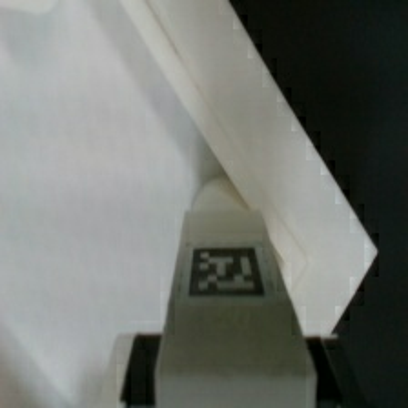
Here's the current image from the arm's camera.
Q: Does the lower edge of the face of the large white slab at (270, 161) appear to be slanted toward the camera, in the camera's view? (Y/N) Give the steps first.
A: Normal (right, down, forward): [-0.04, 0.26, -0.96]
Result: N
